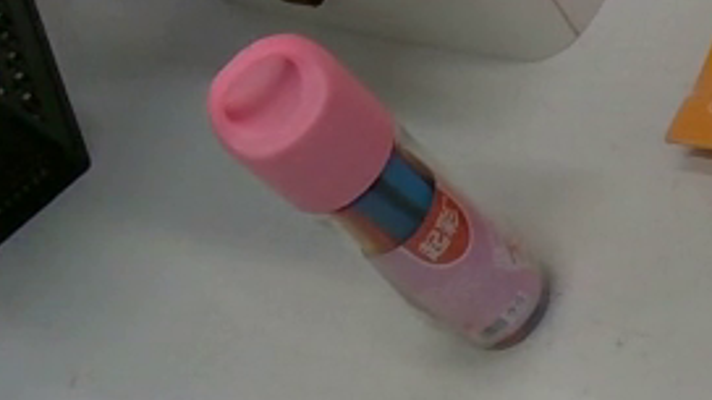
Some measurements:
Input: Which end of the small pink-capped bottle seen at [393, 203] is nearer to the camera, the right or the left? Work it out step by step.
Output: Ends: right [529, 331]; left [235, 55]
Axis, left to right (right, down, forward): (0.61, 0.56, 0.56)
Result: left
